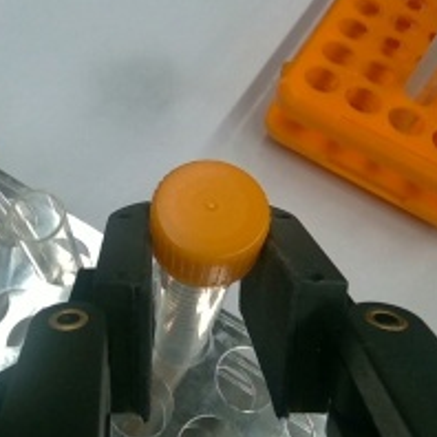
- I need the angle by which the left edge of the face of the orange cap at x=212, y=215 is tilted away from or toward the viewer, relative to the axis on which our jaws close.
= 1 deg toward the viewer
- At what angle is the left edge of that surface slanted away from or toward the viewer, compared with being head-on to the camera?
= 8 deg toward the viewer
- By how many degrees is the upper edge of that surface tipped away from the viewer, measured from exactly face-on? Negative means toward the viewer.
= 33
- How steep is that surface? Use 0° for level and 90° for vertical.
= 5 deg
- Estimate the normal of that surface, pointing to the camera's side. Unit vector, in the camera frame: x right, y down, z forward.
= (0.12, -0.53, -0.84)
